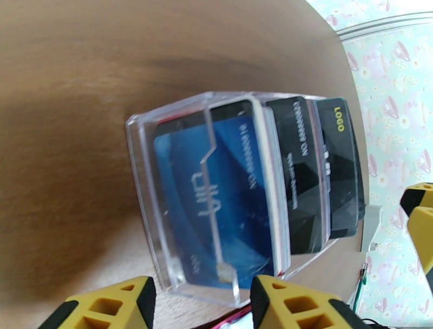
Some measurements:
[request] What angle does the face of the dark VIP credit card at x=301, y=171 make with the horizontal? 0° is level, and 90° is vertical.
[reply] 46°
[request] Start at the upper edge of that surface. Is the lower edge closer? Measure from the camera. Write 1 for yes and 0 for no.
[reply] 0
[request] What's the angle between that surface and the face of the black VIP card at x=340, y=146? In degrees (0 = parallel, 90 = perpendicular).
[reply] 5°
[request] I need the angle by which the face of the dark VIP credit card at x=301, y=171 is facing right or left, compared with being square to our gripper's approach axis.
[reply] 7° left
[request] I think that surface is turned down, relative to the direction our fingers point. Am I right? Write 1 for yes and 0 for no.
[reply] 0
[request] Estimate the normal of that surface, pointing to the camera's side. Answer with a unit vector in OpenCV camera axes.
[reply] [-0.07, 0.11, -0.99]
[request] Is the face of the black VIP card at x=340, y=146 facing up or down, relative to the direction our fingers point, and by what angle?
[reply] 23° up
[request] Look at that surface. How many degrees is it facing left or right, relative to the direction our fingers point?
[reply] 10° left
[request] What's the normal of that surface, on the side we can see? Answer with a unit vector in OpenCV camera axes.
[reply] [-0.12, 0.04, -0.99]
